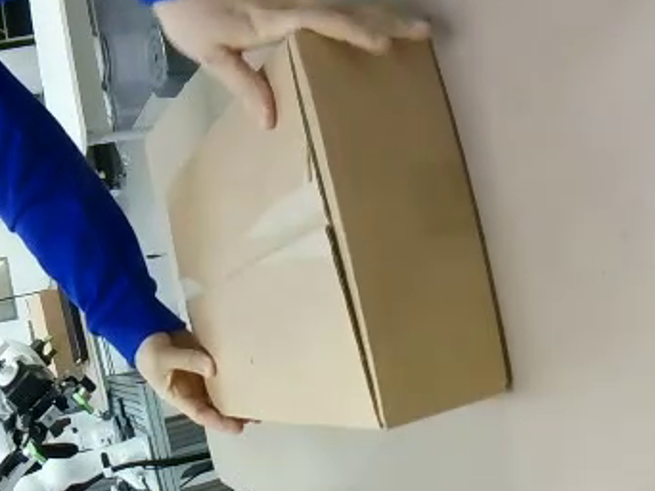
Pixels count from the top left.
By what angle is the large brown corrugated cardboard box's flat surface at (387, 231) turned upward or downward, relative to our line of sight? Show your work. Normal (right, down, forward): (0.47, -0.17, -0.87)
Result: Up by 13°
